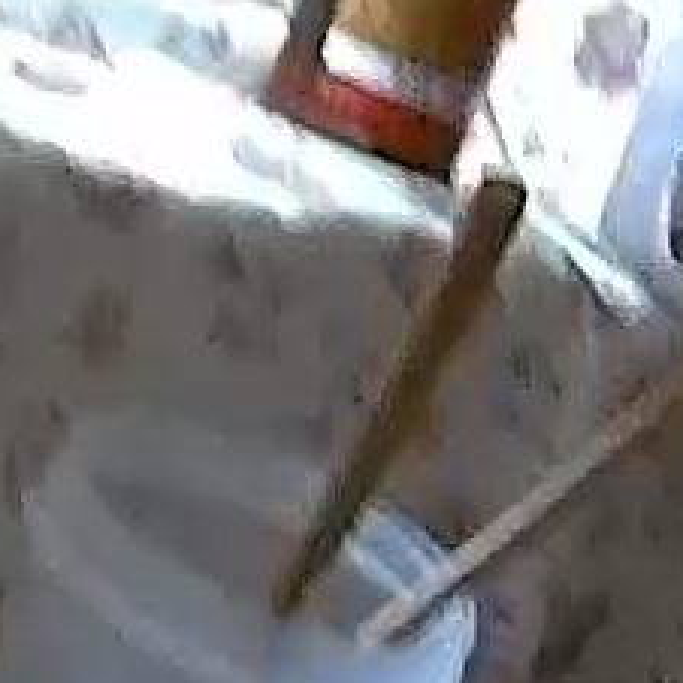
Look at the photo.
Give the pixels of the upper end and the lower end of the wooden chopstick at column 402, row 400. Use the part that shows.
column 518, row 178 and column 275, row 616

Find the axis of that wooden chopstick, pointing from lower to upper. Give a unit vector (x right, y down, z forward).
(0.31, -0.60, -0.74)

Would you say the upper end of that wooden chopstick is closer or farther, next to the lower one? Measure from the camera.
Closer

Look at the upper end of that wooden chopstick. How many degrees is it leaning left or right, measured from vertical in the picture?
Right by 29 degrees

